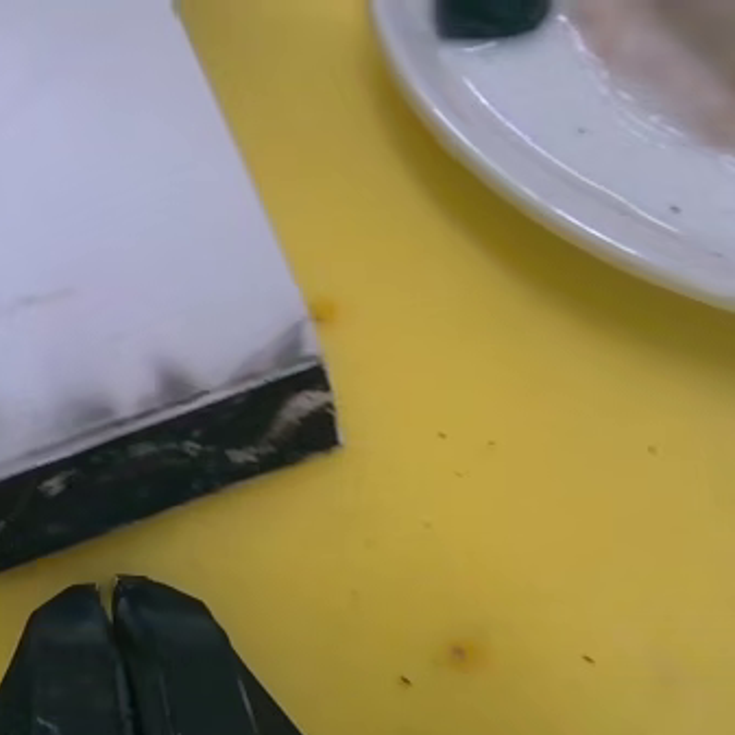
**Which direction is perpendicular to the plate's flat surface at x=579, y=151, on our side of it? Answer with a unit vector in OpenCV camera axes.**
(0.09, -0.41, -0.91)

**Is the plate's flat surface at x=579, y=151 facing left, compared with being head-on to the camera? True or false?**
false

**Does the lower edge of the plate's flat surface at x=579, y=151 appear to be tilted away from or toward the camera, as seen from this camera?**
toward

